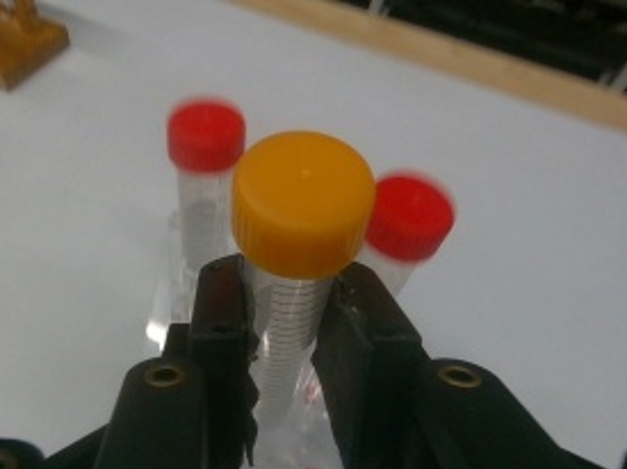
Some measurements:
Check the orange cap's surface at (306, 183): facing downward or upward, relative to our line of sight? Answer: Up
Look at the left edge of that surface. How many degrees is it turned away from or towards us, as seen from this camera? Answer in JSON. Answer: {"direction": "towards", "degrees": 6}
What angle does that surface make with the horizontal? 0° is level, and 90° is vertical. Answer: 8°
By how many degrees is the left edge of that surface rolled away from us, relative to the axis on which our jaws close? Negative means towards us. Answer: 3
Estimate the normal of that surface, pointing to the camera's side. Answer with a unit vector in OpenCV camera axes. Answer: x=0.09, y=-0.57, z=-0.81
